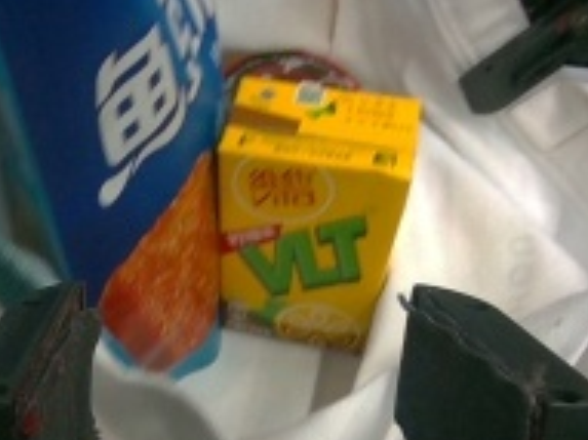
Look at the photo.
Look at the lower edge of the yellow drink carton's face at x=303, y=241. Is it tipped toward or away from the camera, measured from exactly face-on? Away
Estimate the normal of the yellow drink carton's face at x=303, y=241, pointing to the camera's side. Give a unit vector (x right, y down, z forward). (-0.17, 0.69, -0.70)
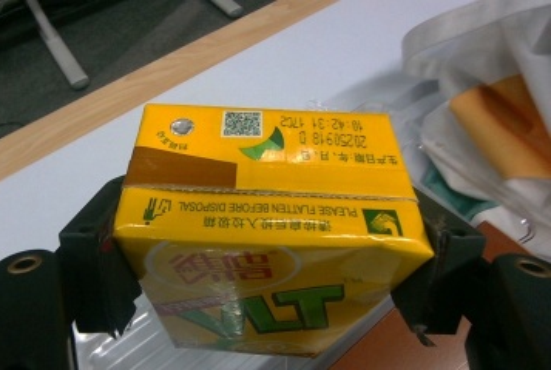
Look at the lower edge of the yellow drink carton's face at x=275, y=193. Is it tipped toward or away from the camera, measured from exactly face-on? Toward
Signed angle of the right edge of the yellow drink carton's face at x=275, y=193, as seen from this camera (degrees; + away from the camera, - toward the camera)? 8
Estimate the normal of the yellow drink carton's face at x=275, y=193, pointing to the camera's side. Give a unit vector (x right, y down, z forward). (0.12, -0.51, -0.85)
